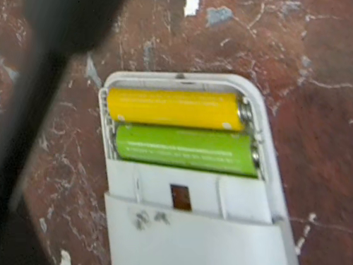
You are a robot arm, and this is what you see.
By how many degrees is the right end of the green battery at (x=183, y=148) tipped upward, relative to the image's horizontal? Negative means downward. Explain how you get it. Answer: Ends: right (x=258, y=157); left (x=115, y=140)
Result: -7
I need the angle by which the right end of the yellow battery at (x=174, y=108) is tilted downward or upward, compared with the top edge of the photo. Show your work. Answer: Ends: right (x=249, y=116); left (x=106, y=102)
Result: downward by 6°
